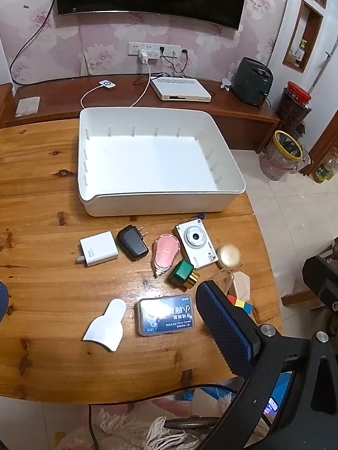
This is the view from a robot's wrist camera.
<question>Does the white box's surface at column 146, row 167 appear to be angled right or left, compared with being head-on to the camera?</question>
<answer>right</answer>
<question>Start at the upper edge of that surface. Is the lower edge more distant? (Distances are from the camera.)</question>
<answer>nope</answer>
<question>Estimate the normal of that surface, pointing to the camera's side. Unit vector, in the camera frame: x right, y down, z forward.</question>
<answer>x=0.25, y=-0.44, z=-0.86</answer>
